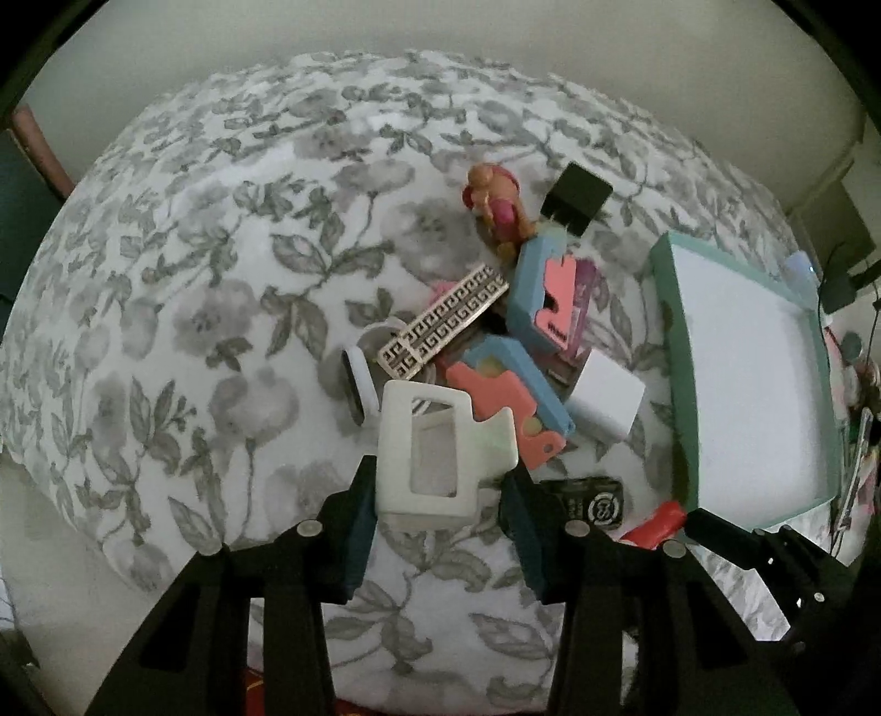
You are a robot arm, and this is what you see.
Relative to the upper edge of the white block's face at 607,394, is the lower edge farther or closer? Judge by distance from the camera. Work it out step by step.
Normal (right, down, forward): [0.07, -0.33, -0.94]
Result: closer

